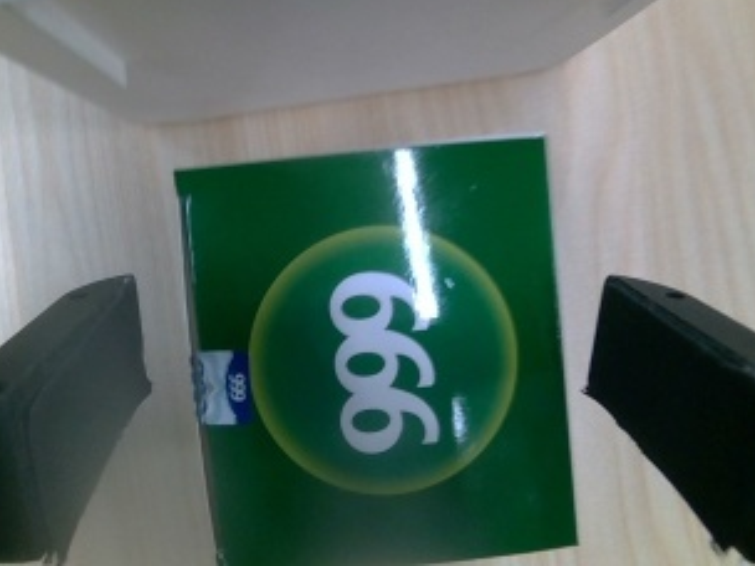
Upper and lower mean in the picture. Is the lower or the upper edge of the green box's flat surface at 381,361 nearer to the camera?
Upper.
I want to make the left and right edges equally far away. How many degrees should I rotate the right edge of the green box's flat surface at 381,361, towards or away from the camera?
Turn it 6° towards the camera.
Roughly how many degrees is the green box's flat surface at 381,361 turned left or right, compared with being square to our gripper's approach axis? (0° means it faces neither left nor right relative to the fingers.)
1° left.
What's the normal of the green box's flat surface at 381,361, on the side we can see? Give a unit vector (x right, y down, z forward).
x=0.09, y=0.07, z=-0.99
